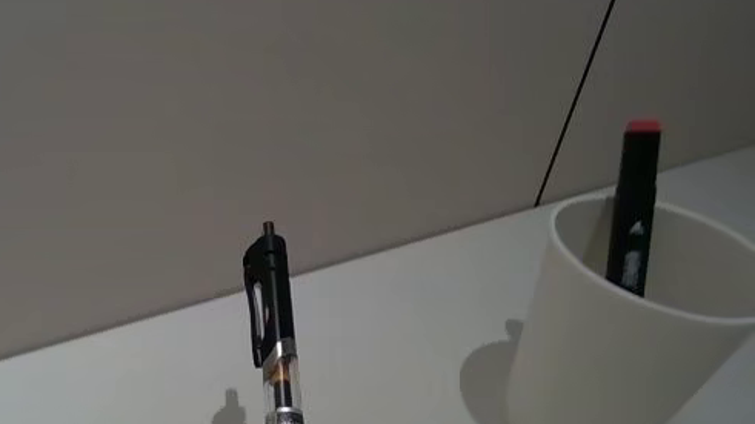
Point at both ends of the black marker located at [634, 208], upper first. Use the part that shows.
[644, 120] and [624, 294]
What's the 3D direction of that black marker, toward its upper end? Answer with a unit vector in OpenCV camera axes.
[0.06, -1.00, -0.01]
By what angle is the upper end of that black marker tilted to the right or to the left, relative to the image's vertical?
right by 7°
